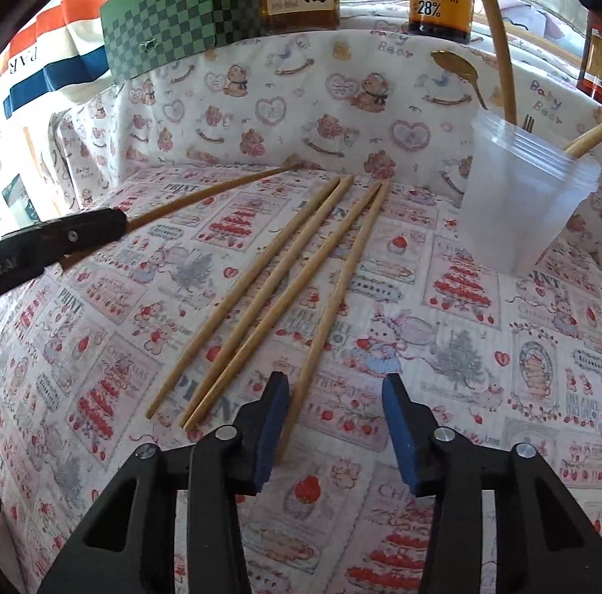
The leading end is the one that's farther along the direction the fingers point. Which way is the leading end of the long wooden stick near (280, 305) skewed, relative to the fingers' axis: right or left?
Right
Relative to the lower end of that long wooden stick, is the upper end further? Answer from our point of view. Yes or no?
Yes
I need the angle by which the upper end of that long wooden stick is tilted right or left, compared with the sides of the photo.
38° right
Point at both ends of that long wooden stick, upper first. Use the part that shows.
(381, 184) and (189, 432)
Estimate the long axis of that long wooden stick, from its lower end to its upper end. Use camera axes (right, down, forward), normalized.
[0.52, -0.69, 0.50]
